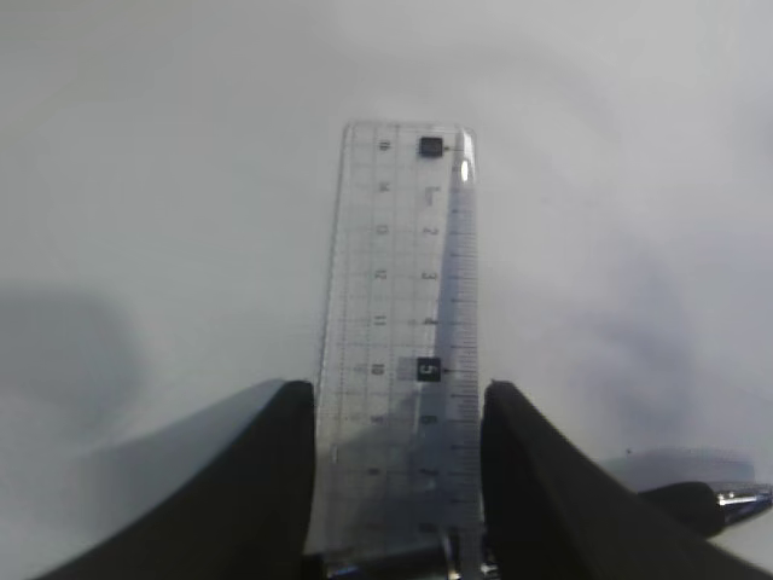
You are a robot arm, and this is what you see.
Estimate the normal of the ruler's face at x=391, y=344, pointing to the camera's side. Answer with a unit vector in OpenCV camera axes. x=0.09, y=-0.14, z=-0.99
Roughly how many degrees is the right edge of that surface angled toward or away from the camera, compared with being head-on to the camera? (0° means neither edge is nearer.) 5° away
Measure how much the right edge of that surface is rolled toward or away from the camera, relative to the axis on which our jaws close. 5° away
